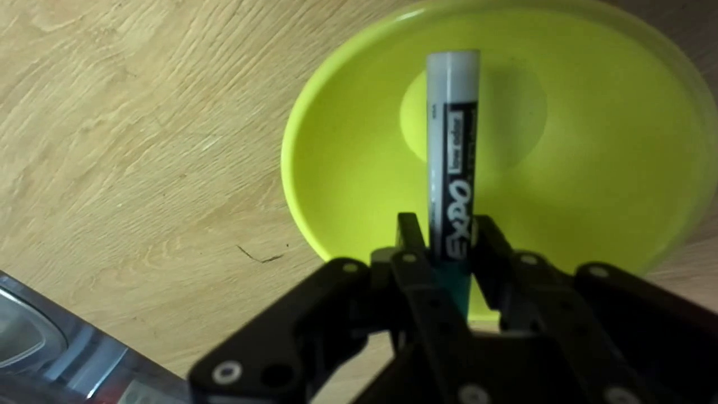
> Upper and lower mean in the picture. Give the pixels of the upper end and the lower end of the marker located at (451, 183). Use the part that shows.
(454, 51) and (448, 311)
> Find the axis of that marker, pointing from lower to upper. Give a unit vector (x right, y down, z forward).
x=-0.05, y=-0.94, z=-0.33
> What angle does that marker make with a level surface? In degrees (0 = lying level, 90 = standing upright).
20°
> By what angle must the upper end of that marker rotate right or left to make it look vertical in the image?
turn it 1° left
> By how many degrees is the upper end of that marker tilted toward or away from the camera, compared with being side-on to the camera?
19° toward
